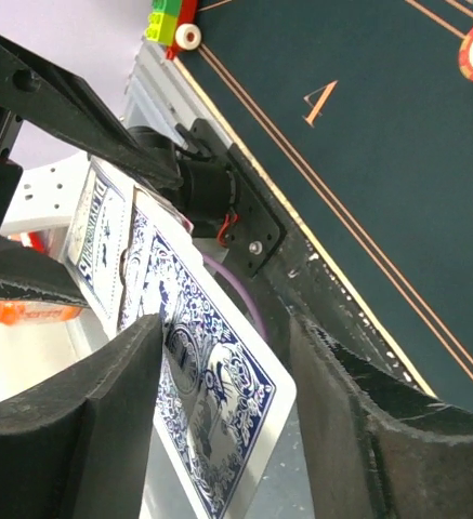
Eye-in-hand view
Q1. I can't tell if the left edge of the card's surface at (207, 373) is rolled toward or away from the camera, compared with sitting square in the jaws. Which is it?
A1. away from the camera

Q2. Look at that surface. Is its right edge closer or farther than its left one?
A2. closer

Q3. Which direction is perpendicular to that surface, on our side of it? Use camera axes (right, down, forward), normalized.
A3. [-0.79, -0.07, -0.61]

